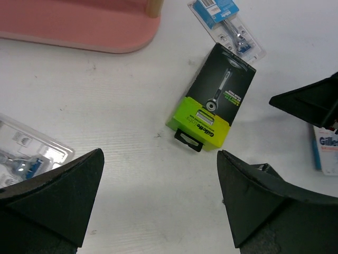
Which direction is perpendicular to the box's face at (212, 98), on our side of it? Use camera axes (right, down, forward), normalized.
[0.27, -0.21, -0.94]
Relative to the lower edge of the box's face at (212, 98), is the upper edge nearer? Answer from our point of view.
nope
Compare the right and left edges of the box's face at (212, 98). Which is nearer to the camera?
the left edge
